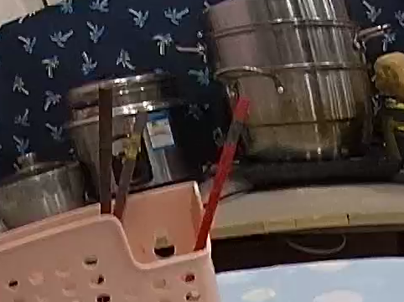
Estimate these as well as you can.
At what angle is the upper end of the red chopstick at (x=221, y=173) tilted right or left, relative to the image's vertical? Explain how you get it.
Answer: Ends: upper (x=245, y=95); lower (x=197, y=251)
Result: 17° right
